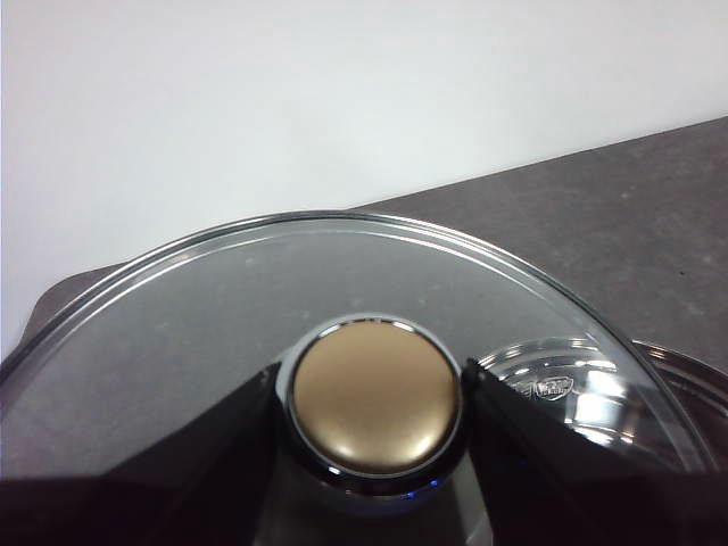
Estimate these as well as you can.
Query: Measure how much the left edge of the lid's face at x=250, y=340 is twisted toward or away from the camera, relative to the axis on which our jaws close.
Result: 1 degree toward
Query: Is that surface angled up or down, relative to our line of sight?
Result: Up
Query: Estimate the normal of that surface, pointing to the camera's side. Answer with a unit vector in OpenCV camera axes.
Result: [0.00, -0.60, -0.80]
